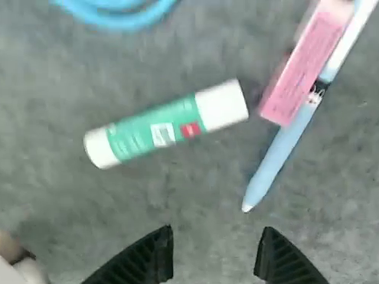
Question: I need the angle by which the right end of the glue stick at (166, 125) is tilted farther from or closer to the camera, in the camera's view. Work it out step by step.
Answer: Ends: right (243, 96); left (87, 154)
Axis, left to right (right, down, forward): [0.93, -0.34, -0.11]
Result: 10 degrees closer to the camera

